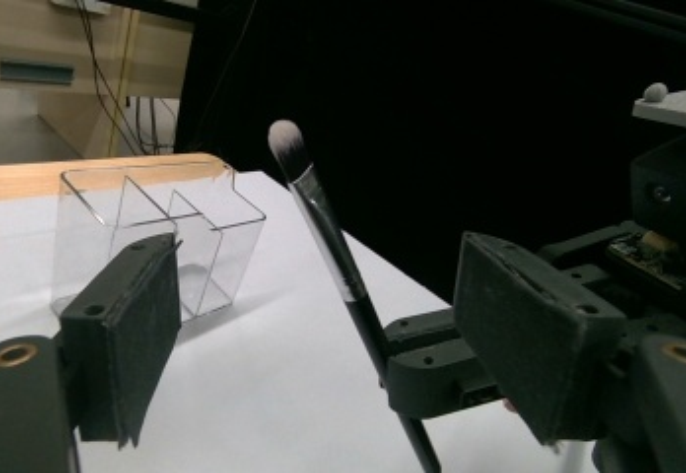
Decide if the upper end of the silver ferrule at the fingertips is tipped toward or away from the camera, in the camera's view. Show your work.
Ends: upper column 298, row 172; lower column 359, row 299
Axis, lower to upper (right, down, forward): [-0.37, -0.80, -0.47]
Result: Toward
